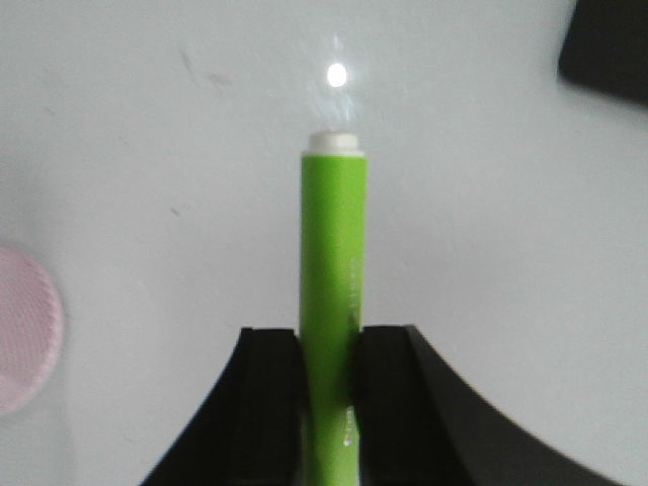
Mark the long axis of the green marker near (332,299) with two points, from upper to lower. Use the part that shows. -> (334,132) and (330,485)
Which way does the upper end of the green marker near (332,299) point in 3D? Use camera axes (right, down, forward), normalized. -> [0.01, -0.98, -0.18]
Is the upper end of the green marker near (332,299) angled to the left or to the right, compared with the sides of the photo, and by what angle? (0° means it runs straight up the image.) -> 1 degree right.
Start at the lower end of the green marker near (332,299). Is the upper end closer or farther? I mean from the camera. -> Closer.
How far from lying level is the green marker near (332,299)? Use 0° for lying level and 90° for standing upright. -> 19 degrees.
